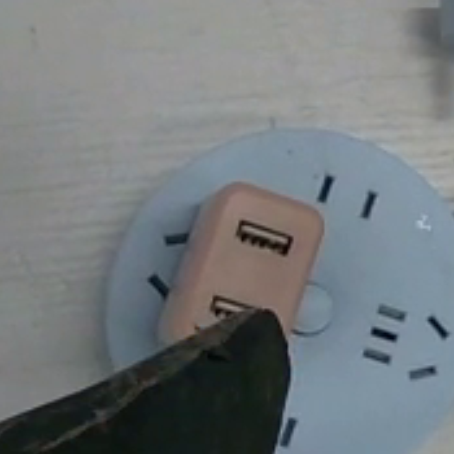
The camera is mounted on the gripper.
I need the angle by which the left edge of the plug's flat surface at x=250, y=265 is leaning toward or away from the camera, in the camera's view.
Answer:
8° toward
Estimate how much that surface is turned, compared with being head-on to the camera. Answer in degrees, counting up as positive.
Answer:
5
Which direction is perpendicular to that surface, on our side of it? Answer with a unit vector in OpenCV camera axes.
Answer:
(0.12, -0.12, -0.99)
